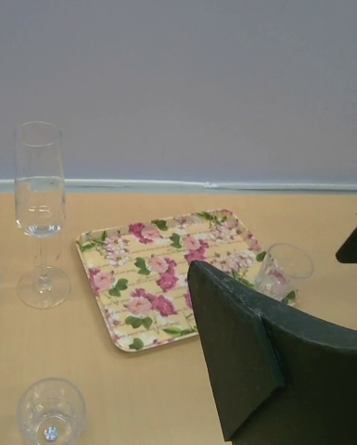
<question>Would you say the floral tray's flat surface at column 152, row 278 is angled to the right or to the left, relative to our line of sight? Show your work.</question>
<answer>Normal (right, down, forward): x=0.22, y=-0.72, z=-0.65
Result: To the right.</answer>
